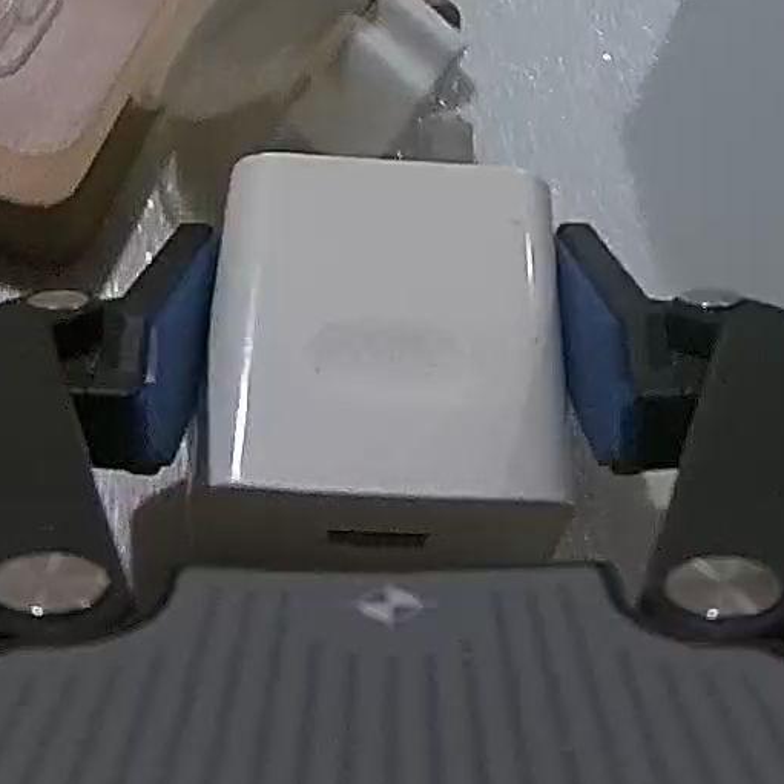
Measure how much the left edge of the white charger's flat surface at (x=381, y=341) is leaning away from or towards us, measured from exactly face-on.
Towards us by 1°
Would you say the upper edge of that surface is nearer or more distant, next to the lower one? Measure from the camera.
More distant
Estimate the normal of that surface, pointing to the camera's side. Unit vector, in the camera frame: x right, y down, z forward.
(0.03, -0.50, -0.86)
